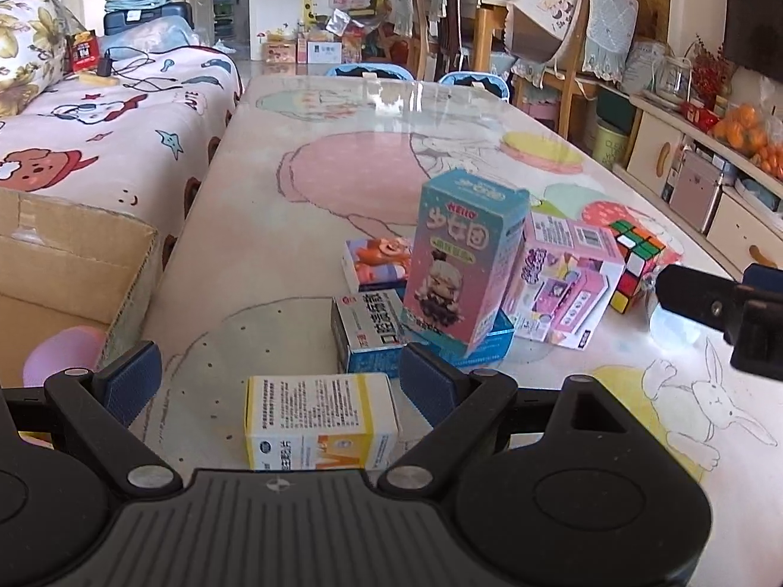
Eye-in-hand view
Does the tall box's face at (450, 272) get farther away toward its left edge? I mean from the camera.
yep

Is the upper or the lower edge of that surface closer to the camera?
the upper edge

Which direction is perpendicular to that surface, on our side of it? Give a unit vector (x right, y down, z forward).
(-0.56, 0.41, -0.72)

